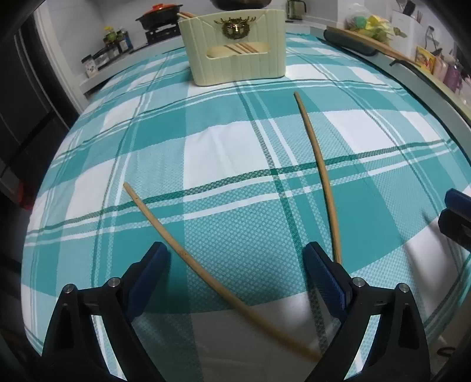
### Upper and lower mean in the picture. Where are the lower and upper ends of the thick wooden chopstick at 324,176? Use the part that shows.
338,264 and 294,91

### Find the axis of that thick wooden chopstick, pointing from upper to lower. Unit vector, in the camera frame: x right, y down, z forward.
[-0.07, 0.84, -0.53]

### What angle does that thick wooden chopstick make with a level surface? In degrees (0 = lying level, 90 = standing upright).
0°.

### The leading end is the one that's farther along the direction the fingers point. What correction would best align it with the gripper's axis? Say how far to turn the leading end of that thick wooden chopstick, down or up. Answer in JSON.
{"turn": "down", "degrees": 44}

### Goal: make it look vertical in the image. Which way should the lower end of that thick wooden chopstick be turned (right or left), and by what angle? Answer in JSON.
{"turn": "left", "degrees": 14}

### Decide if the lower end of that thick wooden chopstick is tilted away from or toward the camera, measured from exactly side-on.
Toward.

